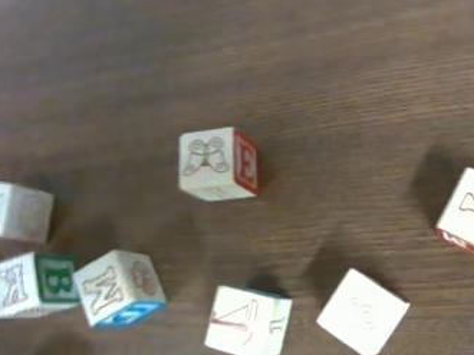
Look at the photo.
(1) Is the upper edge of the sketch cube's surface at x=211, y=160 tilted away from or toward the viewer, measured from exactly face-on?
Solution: away
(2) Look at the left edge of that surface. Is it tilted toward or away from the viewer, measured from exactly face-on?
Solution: away
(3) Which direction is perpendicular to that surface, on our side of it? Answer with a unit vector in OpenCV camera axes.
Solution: (-0.44, -0.24, -0.87)
